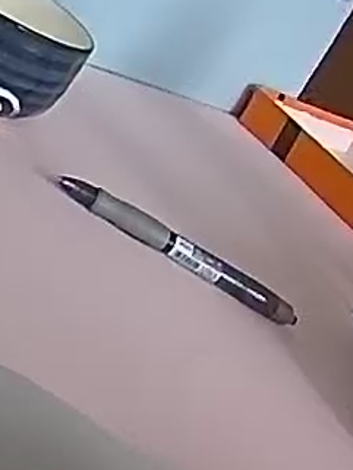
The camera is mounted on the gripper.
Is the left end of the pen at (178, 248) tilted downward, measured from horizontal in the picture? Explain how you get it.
Ends: left (58, 178); right (295, 320)
Result: No
